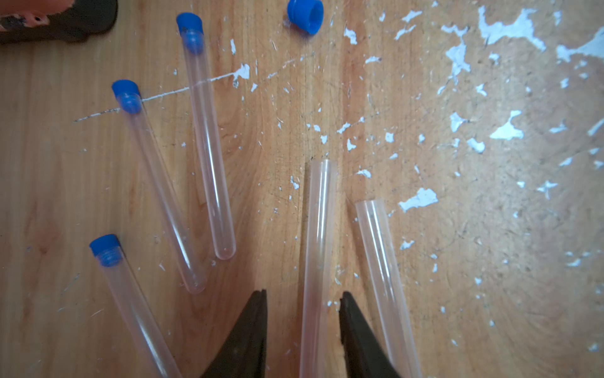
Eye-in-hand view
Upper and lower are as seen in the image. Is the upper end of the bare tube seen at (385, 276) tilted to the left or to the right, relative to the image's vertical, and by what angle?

left by 13°

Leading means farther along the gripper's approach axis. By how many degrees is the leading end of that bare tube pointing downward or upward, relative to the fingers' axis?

up by 65°

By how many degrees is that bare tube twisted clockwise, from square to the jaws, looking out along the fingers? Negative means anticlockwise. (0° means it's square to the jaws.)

-15

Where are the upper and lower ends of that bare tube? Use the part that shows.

(368, 200) and (408, 377)

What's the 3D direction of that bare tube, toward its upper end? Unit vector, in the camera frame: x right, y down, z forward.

[-0.24, -0.97, -0.05]

